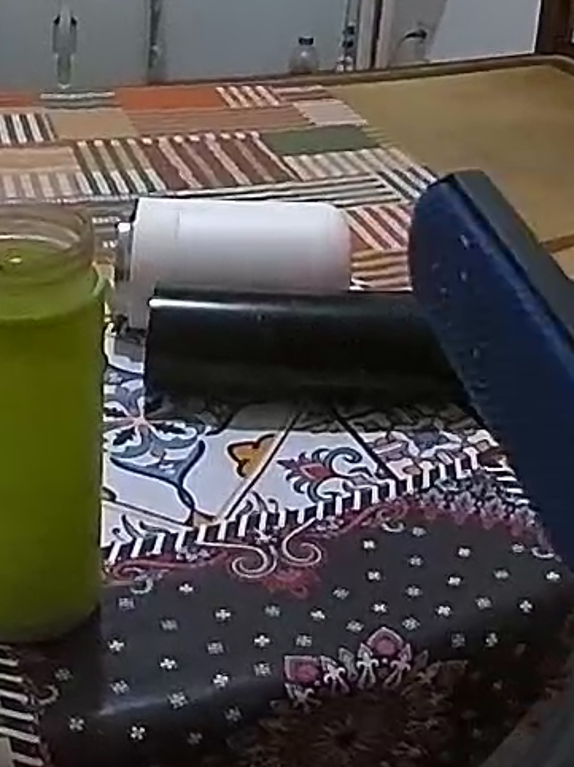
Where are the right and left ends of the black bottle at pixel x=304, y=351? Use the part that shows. x=465, y=347 and x=143, y=346
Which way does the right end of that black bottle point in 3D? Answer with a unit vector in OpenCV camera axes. (0.99, 0.04, 0.11)
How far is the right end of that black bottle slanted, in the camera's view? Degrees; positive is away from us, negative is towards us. 7
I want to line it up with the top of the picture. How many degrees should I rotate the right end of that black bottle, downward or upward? 0°
